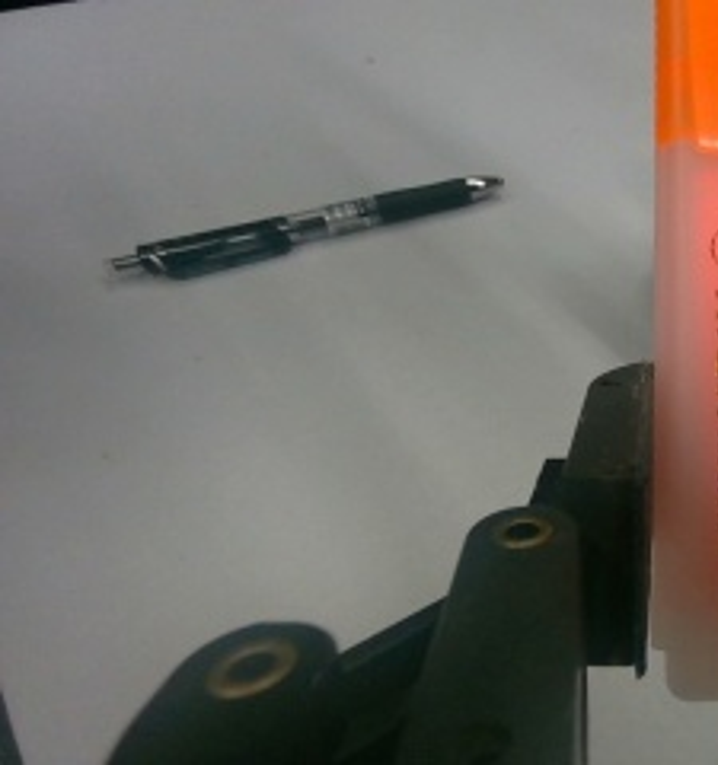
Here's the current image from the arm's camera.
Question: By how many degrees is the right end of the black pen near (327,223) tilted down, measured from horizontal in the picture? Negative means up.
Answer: -13

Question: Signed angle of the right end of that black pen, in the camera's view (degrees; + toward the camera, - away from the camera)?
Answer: -3

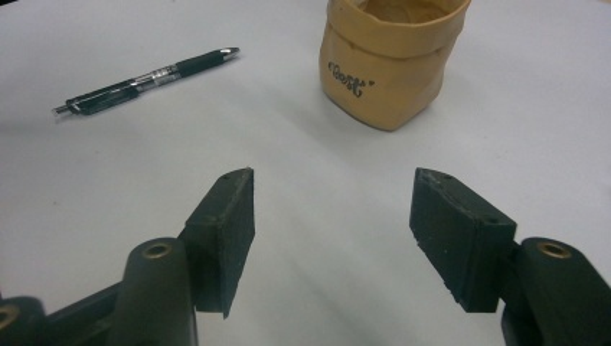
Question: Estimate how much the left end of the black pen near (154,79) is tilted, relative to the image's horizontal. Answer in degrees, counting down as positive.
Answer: 20

